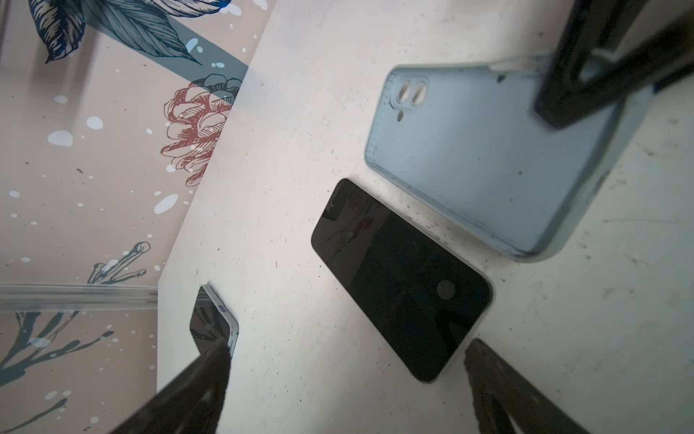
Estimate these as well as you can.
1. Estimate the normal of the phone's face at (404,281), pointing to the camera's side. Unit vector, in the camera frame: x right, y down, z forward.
[-0.65, -0.22, -0.72]
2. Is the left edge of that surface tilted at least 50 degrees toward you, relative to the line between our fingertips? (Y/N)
N
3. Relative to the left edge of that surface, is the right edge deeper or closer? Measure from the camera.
closer
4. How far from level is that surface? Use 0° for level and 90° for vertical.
2 degrees
